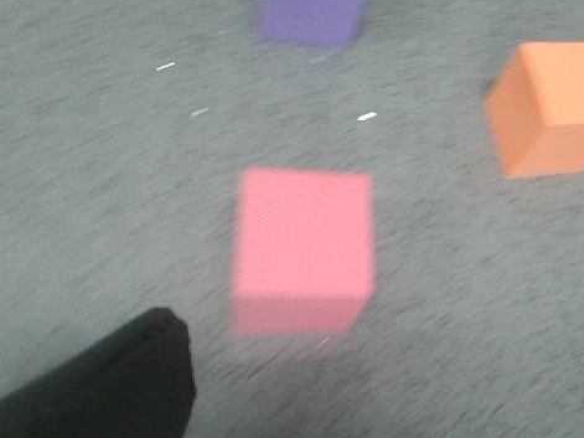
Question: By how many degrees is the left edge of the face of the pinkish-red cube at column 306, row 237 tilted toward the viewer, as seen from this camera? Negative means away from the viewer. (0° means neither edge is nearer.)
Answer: 6

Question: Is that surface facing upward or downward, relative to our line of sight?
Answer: up

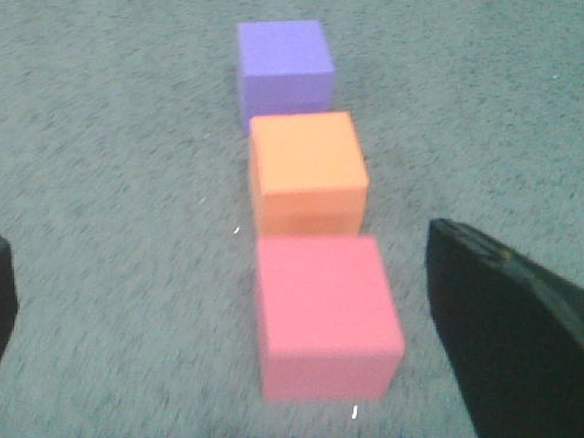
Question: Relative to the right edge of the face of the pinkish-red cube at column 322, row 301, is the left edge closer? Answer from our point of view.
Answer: yes

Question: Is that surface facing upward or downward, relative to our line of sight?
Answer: up

